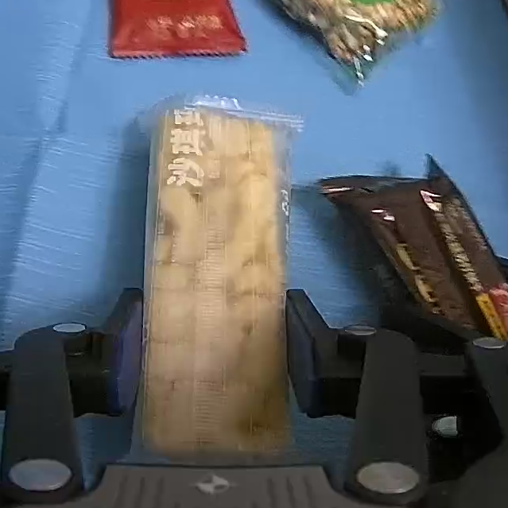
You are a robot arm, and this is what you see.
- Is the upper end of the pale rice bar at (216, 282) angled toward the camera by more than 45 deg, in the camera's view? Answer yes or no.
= no
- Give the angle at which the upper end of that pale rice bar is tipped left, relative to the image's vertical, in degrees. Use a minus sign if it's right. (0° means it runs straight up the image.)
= -3
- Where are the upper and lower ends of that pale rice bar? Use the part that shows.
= (225, 101) and (206, 463)
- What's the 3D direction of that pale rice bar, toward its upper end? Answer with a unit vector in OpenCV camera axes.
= [0.02, -0.92, 0.39]
